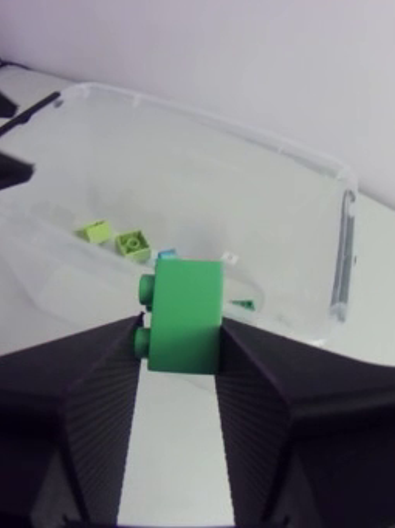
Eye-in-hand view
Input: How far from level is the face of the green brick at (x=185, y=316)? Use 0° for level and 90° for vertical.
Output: 27°
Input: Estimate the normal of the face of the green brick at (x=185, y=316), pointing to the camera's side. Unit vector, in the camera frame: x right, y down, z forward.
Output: [0.02, -0.20, -0.98]
